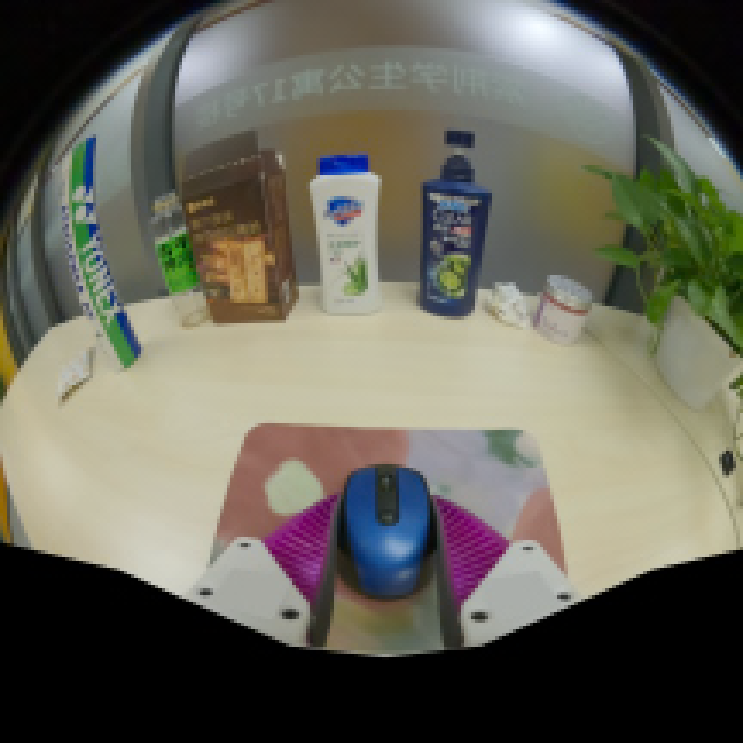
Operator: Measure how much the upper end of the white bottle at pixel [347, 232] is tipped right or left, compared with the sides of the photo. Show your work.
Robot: Ends: upper [343, 155]; lower [354, 313]
Result: left by 4°
